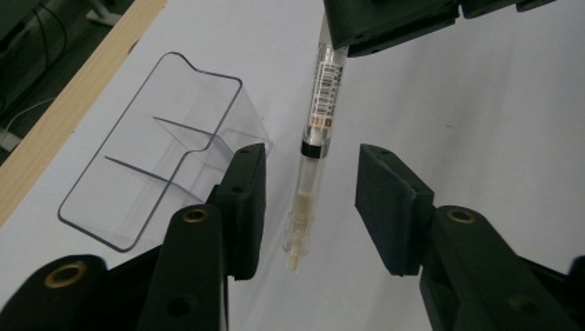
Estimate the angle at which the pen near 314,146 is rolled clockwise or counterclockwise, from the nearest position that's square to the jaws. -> 9 deg clockwise.
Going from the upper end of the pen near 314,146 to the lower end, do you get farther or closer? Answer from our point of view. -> Farther.
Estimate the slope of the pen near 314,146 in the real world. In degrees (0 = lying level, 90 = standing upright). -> 33 deg.
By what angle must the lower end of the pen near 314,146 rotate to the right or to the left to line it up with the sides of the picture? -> Turn it 10 deg to the right.
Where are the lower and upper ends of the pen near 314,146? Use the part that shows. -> 293,269 and 337,16
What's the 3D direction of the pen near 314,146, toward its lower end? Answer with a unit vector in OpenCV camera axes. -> (-0.16, 0.97, 0.20)
